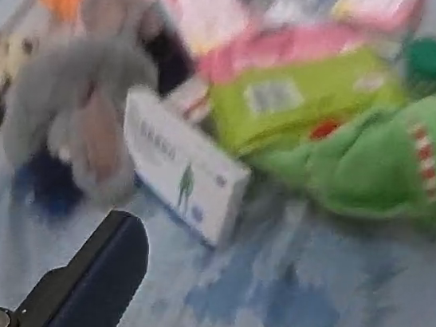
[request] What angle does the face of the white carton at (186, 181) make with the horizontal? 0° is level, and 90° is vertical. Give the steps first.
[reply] Normal (right, down, forward): [-0.67, 0.23, -0.71]
Up: [-0.21, -0.52, -0.83]
Result: 53 deg
